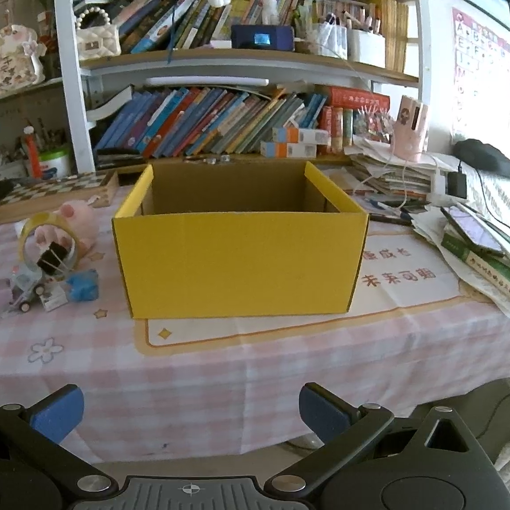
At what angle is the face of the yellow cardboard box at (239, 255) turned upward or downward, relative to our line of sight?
down by 27 degrees
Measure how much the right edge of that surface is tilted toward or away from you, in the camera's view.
away by 6 degrees
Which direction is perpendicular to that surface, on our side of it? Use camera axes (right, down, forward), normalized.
[0.13, 0.46, -0.88]
